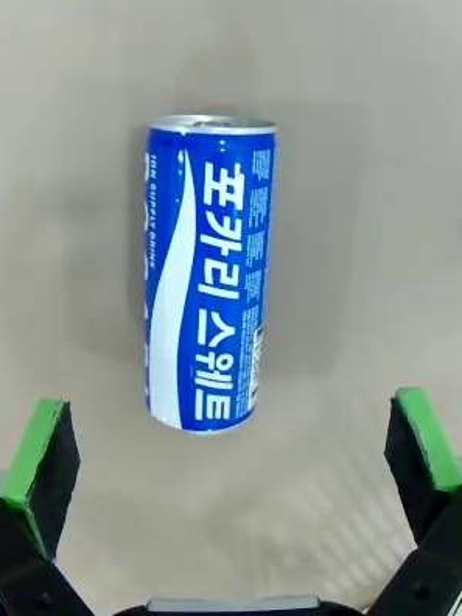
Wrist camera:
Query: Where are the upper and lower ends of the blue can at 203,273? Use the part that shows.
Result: 203,115 and 204,431
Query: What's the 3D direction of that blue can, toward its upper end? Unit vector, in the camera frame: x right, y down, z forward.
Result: x=0.01, y=-0.92, z=-0.40
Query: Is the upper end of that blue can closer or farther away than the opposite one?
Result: closer
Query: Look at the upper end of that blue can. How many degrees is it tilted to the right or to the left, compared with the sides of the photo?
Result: 0 degrees
